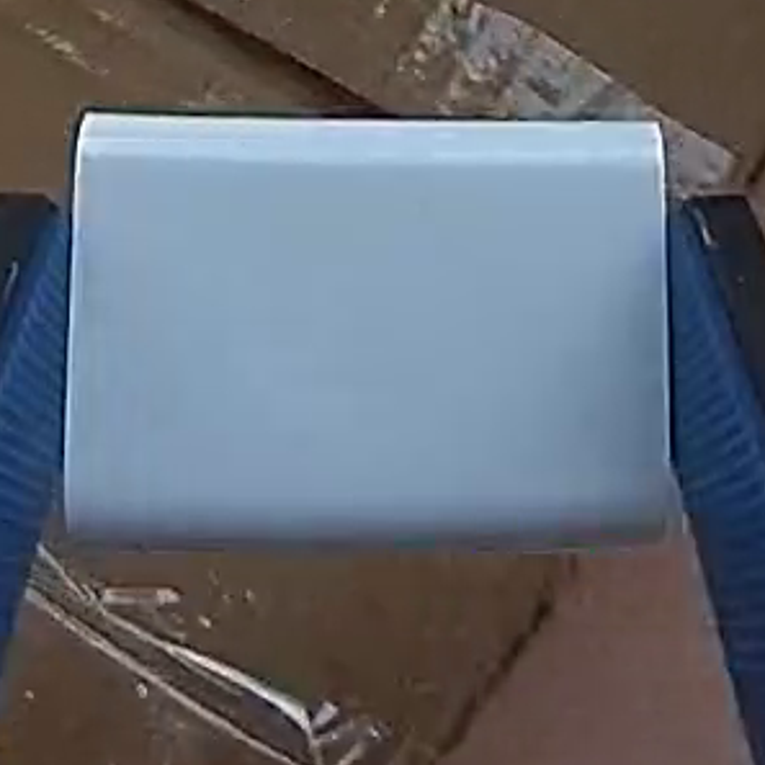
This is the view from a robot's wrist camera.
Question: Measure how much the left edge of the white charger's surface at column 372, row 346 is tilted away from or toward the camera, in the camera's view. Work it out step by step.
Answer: Normal (right, down, forward): [0.02, -0.04, -1.00]
Result: 1° toward the camera

